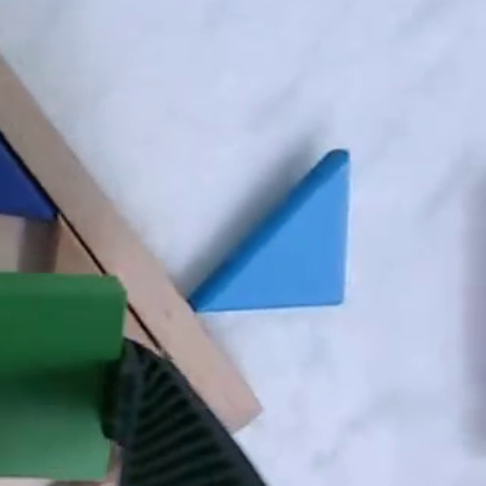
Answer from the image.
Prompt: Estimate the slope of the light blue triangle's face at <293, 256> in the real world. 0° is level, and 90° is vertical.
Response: 6°

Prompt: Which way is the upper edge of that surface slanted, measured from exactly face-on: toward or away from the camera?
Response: toward

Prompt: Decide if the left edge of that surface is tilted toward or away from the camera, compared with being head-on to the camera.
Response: toward

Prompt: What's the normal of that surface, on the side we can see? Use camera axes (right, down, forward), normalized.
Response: [0.47, 0.13, -0.87]

